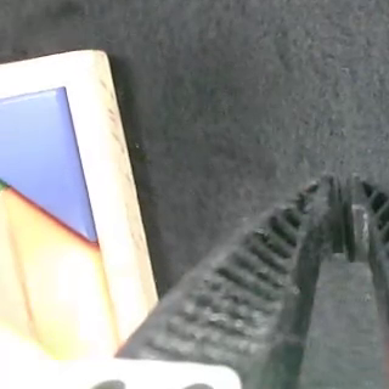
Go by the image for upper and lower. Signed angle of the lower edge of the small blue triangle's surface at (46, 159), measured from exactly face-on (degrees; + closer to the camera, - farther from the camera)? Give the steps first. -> Normal (right, down, forward): x=-0.36, y=0.17, z=-0.92
Result: -7
